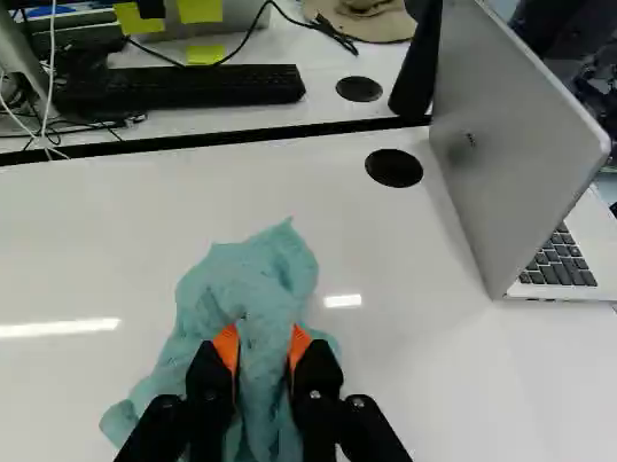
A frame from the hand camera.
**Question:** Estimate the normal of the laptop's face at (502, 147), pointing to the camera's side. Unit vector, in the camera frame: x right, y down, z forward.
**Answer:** (-0.97, 0.21, 0.15)

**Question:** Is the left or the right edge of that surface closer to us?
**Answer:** The right edge.

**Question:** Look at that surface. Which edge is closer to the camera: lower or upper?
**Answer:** The upper edge.

